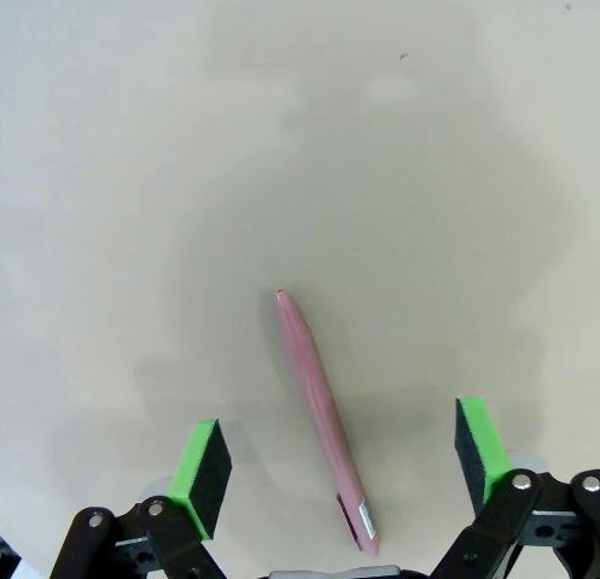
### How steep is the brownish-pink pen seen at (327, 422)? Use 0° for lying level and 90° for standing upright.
1°

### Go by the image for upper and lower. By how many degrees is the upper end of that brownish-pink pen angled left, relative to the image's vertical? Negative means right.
19

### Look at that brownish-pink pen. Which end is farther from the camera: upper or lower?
lower

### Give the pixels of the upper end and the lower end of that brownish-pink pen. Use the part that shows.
(283, 289) and (373, 554)

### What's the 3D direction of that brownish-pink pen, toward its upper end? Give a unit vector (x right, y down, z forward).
(-0.28, -0.91, -0.32)

